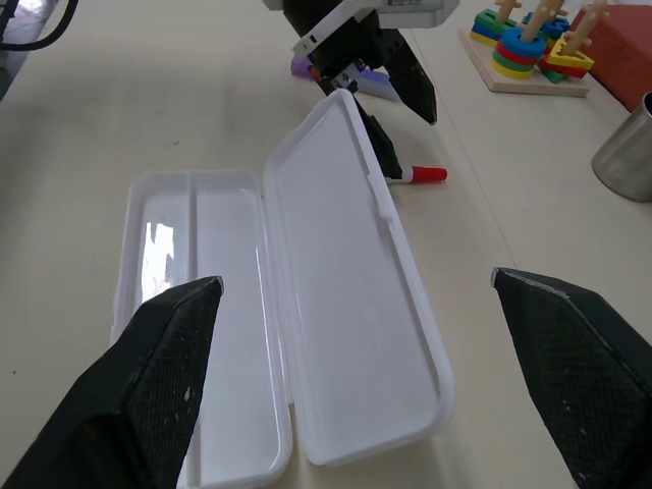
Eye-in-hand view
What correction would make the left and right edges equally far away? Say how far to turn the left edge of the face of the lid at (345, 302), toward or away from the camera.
turn it 49° toward the camera
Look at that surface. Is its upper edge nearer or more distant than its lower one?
more distant
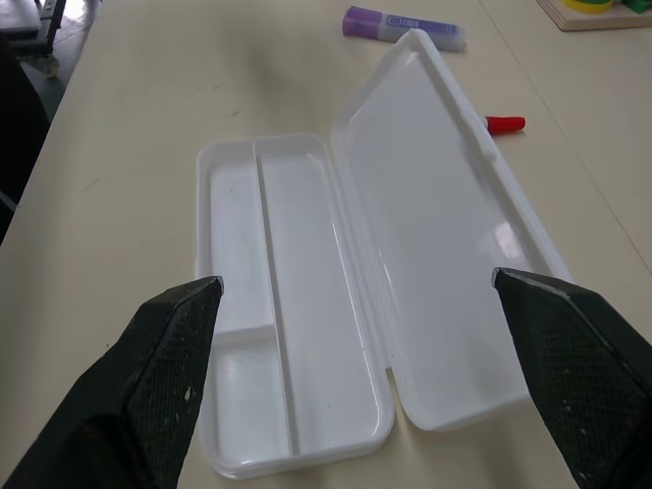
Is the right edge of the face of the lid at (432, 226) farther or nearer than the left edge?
nearer
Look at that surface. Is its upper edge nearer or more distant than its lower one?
more distant
